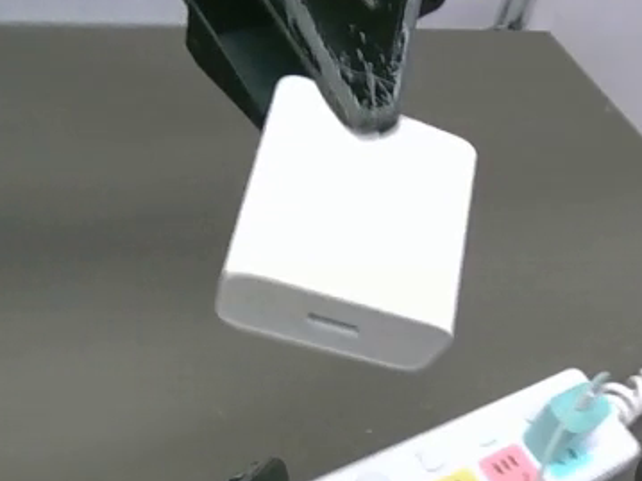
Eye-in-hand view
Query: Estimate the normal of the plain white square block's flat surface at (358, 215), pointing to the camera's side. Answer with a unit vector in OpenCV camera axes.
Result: [0.15, -0.46, -0.87]
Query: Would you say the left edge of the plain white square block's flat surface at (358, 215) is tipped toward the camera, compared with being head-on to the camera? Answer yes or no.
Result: Yes.
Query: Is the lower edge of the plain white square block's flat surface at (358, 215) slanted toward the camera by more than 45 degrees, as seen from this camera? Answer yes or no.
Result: No.
